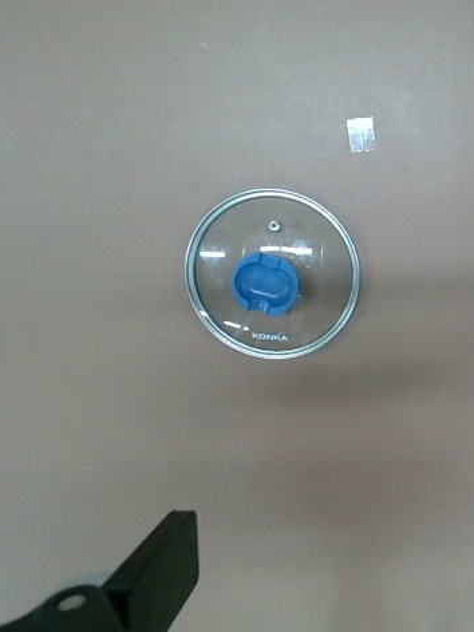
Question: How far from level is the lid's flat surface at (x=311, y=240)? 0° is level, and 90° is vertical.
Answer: 0°

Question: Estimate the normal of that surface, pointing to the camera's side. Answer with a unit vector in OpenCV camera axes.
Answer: [-0.22, 0.23, -0.95]

